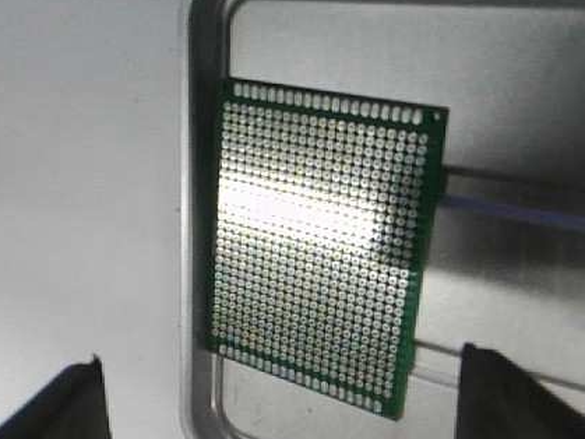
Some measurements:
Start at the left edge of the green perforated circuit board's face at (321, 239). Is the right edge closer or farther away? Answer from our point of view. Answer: closer
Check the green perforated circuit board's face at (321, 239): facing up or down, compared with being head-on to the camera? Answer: down
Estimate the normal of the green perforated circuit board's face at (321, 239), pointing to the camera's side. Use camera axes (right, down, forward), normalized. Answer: (-0.47, 0.24, -0.85)
